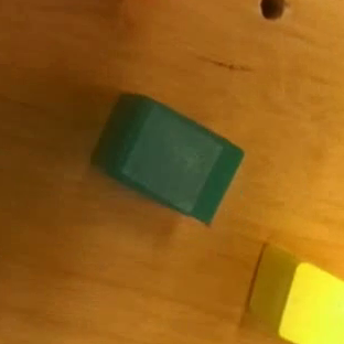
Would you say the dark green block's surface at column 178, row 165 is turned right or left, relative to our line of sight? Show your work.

Normal (right, down, forward): x=0.23, y=0.16, z=-0.96
Result: right

